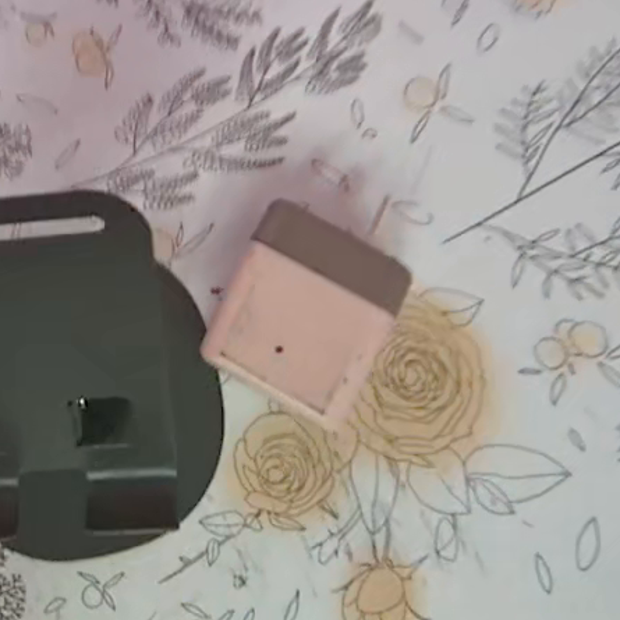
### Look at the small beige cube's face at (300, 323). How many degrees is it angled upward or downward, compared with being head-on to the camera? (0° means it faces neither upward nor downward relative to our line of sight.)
up by 3°

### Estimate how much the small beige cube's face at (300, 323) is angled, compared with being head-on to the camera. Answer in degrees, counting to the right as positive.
3

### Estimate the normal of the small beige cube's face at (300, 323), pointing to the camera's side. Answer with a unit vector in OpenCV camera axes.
[0.06, -0.07, -1.00]

